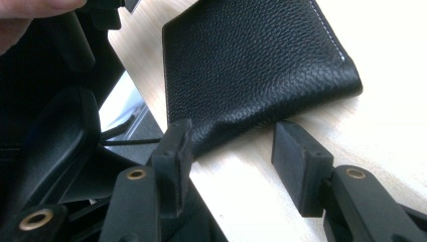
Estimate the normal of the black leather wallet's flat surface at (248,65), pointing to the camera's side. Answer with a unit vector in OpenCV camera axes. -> x=-0.56, y=-0.22, z=-0.80
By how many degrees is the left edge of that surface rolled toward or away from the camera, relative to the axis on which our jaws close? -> 35° away from the camera
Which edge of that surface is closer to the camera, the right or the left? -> the right edge
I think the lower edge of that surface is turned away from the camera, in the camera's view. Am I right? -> no
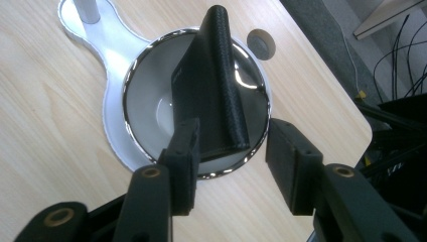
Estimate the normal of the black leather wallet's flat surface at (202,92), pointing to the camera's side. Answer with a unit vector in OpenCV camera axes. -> x=-0.90, y=0.01, z=-0.43
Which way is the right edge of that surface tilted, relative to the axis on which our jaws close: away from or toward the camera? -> toward the camera
